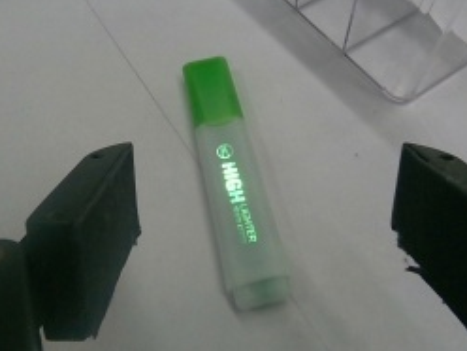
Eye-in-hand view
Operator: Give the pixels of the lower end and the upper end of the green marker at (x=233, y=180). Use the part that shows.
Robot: (x=260, y=306) and (x=208, y=59)
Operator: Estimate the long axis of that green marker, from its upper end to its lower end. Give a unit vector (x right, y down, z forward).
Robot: x=0.19, y=0.87, z=-0.45
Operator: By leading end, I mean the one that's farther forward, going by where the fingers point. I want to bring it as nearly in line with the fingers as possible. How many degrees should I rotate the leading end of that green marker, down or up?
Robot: Turn it down by 41 deg
